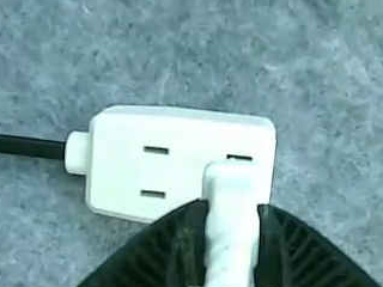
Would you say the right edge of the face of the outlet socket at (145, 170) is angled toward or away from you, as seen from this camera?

toward me

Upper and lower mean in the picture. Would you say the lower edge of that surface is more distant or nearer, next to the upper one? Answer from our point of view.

more distant

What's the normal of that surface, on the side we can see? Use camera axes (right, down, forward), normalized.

[-0.13, 0.14, -0.98]

